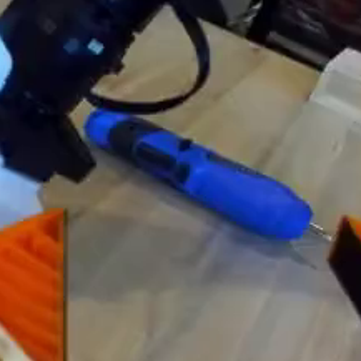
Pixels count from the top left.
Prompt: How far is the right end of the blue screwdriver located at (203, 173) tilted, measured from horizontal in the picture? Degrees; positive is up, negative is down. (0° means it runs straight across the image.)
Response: -26

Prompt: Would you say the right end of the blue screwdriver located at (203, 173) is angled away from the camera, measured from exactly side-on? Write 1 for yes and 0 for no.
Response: 0

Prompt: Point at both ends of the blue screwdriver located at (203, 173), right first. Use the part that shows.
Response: (326, 235) and (88, 116)

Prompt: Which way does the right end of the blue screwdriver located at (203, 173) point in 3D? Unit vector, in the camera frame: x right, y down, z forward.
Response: (0.87, 0.45, -0.20)

